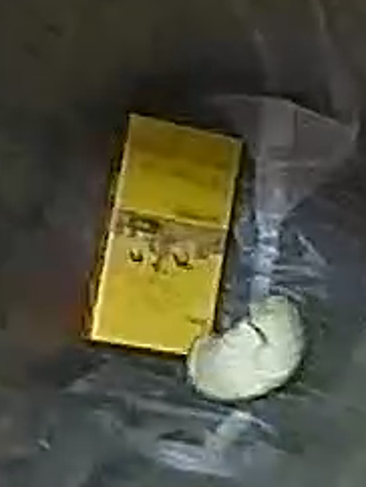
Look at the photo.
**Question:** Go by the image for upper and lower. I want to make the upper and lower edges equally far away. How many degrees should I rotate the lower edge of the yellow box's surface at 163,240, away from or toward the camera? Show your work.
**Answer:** Normal (right, down, forward): x=0.02, y=-0.04, z=-1.00
Result: Turn it 2° away from the camera

